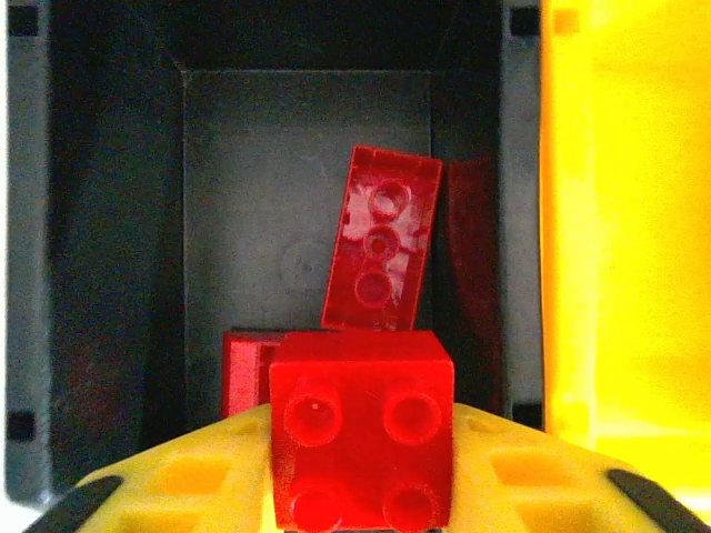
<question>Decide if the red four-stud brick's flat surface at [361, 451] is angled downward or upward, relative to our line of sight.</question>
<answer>Down</answer>
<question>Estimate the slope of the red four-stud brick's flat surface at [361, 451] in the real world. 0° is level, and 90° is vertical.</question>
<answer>5 degrees</answer>
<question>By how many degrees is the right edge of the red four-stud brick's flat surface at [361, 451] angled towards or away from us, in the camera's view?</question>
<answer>0 degrees</answer>
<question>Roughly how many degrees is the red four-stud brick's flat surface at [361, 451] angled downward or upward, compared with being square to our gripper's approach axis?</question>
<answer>21 degrees up</answer>
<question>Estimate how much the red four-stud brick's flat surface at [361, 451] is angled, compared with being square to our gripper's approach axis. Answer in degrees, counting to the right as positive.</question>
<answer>0</answer>
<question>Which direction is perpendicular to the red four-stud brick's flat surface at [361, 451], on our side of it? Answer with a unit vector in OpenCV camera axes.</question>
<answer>x=-0.01, y=0.07, z=-1.00</answer>
